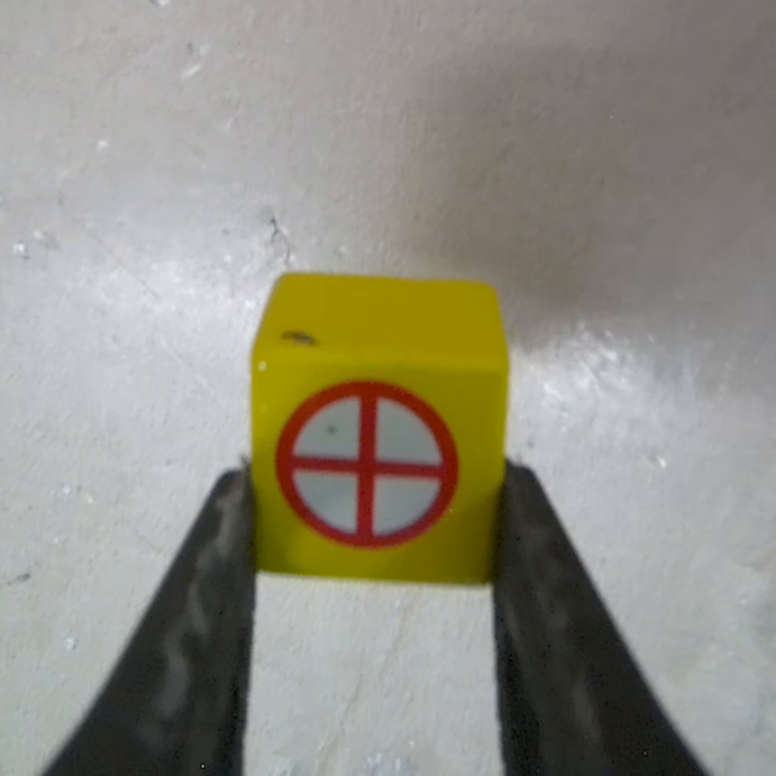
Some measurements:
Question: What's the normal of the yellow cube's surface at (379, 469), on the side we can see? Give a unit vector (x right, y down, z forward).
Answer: [-0.02, 0.50, -0.87]

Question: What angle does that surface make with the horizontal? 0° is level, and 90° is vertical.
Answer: 5 degrees.

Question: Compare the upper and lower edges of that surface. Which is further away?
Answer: Lower.

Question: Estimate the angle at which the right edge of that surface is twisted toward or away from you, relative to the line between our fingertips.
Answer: Toward by 3 degrees.

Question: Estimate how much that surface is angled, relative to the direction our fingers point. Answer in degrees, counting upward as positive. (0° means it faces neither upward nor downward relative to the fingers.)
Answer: 17

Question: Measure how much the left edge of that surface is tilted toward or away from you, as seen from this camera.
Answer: Away by 2 degrees.

